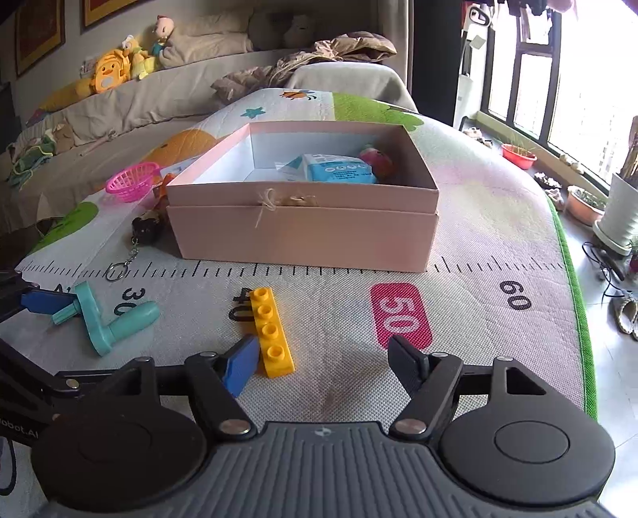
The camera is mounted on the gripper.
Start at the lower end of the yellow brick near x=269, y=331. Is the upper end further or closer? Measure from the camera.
further
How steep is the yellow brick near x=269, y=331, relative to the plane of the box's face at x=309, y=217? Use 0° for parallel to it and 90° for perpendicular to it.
67 degrees
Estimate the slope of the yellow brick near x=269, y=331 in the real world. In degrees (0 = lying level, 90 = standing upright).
0 degrees
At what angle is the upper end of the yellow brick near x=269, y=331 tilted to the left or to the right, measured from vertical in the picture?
to the left by 13 degrees
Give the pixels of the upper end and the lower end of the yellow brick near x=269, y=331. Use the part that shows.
x=260, y=287 and x=280, y=375
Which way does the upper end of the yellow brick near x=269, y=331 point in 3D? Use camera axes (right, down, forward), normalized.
x=-0.28, y=-0.60, z=0.75
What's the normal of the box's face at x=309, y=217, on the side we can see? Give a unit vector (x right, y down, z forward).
x=-0.12, y=0.60, z=-0.79
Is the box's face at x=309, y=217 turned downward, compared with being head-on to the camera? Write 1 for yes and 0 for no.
1
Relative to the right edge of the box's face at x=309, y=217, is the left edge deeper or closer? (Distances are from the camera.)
deeper
